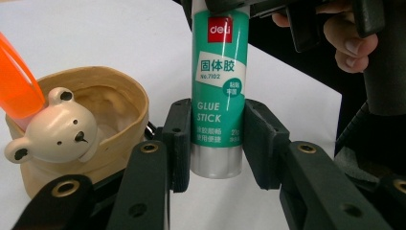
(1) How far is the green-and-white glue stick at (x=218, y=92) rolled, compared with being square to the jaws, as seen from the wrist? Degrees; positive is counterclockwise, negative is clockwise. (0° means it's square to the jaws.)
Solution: -1
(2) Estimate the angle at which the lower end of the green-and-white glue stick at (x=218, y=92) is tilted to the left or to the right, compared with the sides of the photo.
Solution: 2 deg left
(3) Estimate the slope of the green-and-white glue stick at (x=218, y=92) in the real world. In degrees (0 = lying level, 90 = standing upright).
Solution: 49 deg
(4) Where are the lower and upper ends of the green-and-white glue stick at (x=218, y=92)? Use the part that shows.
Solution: (x=216, y=177) and (x=221, y=0)
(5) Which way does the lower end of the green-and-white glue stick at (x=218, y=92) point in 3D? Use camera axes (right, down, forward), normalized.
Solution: (-0.02, 0.99, 0.14)
